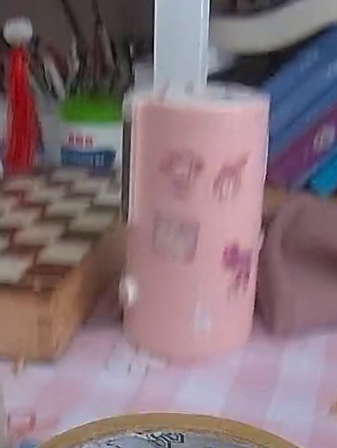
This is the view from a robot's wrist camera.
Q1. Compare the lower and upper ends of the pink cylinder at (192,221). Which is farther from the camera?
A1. The lower end.

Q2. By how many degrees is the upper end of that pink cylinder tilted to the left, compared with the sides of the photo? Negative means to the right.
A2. -2

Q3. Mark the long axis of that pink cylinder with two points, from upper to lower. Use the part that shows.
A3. (198,84) and (186,360)

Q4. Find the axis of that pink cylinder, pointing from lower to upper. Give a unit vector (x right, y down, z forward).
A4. (0.02, -0.94, -0.33)

